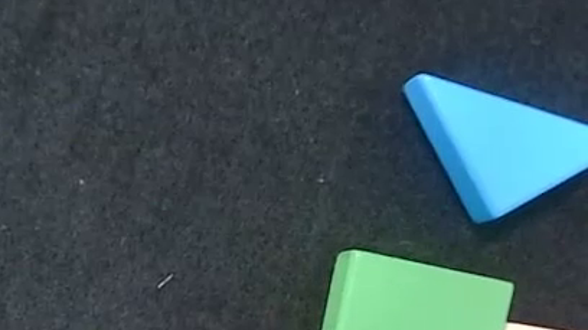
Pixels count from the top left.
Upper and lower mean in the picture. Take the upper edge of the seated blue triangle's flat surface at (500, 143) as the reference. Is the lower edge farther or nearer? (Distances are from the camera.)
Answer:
Nearer.
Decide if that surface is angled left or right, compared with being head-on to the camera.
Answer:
Right.
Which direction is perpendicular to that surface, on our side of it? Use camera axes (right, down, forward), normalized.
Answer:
(0.27, -0.24, -0.93)
